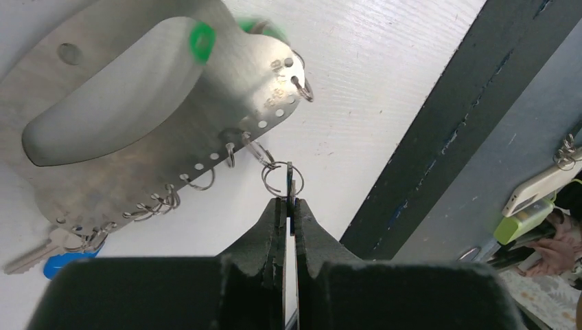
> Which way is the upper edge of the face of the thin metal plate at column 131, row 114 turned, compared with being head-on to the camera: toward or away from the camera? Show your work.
Normal (right, down, forward): (0.30, 0.58, -0.75)
Result: toward the camera
